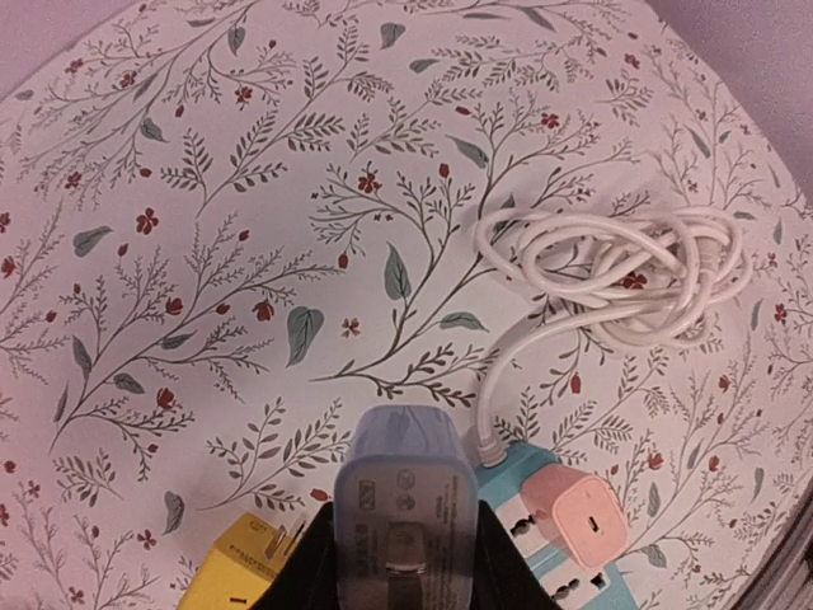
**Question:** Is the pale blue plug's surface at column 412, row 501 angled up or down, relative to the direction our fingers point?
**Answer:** Up

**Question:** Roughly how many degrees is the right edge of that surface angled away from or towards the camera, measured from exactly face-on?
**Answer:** Away by 2 deg

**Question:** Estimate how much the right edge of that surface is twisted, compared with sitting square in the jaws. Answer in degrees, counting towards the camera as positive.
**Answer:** -1

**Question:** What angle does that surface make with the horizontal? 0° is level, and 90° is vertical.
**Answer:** 9 deg

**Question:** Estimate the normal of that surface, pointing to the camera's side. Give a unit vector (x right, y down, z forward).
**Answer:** (0.02, -0.06, -1.00)

